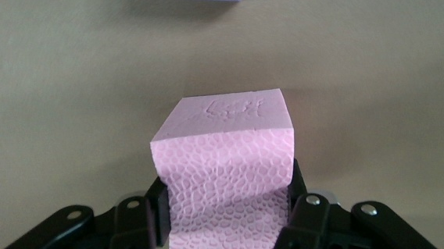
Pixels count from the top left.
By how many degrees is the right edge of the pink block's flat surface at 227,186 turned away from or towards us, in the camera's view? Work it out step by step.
Normal (right, down, forward): [-0.10, 0.32, -0.94]
Result: 5° towards us.
